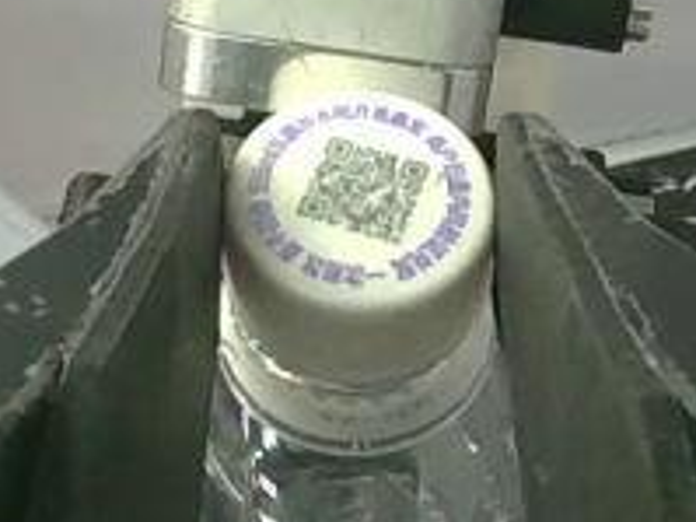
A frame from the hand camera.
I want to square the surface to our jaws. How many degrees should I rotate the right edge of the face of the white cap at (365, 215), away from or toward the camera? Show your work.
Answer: Normal (right, down, forward): x=0.04, y=-0.48, z=-0.88
Line between the fingertips: x=1.00, y=-0.01, z=-0.02
Result: turn it toward the camera by 4°
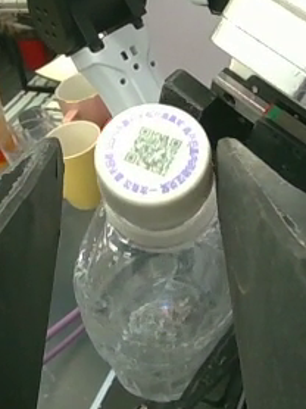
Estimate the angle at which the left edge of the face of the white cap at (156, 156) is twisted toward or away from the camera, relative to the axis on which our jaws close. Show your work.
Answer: Normal (right, down, forward): x=-0.10, y=-0.35, z=-0.93
Line between the fingertips: x=1.00, y=-0.01, z=0.01
Result: away by 6°
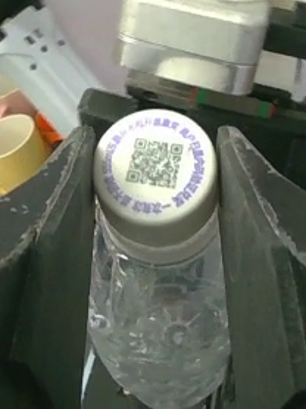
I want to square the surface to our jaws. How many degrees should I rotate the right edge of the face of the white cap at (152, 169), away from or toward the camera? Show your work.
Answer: Normal (right, down, forward): x=-0.02, y=-0.35, z=-0.93
Line between the fingertips: x=1.00, y=0.00, z=-0.03
Result: 0°
